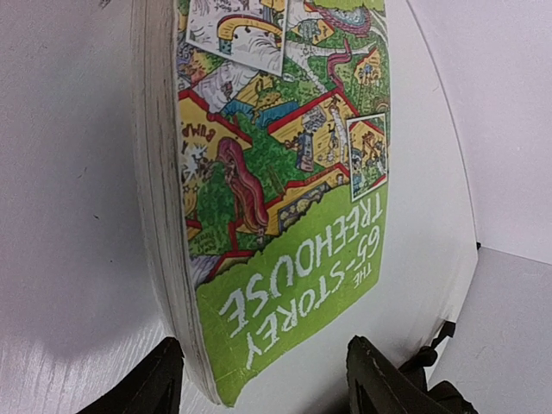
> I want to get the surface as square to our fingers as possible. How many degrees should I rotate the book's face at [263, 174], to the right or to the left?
Turn it left by 42°
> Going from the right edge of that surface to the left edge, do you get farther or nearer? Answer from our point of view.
Nearer
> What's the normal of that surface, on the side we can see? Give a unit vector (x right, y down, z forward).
[0.67, 0.15, -0.73]
